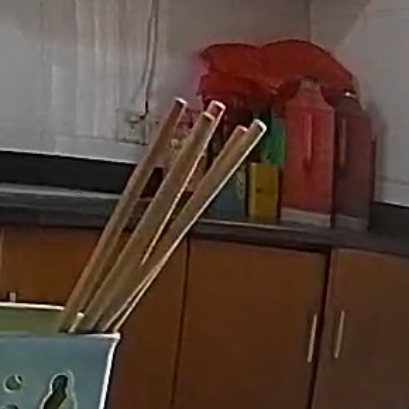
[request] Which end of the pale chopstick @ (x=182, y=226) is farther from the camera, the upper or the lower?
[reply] The lower end
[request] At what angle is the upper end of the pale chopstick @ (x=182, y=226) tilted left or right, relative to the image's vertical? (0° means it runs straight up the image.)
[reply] Right by 36°
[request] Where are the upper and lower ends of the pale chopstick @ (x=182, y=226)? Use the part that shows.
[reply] (x=256, y=120) and (x=105, y=331)
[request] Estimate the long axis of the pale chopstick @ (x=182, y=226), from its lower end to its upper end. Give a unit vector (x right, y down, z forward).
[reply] (0.60, -0.79, -0.14)
